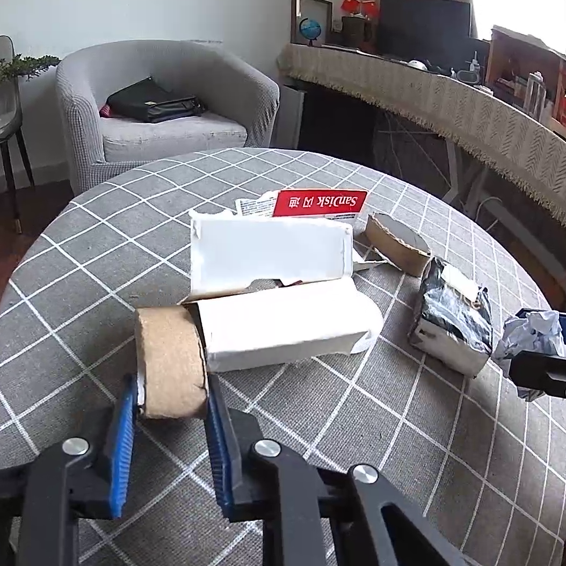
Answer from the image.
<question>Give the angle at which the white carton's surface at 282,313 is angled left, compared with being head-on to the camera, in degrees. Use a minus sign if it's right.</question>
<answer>-20</answer>
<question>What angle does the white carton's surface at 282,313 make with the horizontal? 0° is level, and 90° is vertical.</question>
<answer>21°.</answer>
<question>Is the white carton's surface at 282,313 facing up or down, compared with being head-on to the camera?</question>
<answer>Up.</answer>
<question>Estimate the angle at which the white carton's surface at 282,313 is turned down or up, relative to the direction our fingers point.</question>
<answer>40° up.</answer>
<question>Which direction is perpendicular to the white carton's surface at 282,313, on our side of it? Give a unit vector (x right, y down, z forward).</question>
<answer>x=0.31, y=-0.46, z=-0.83</answer>
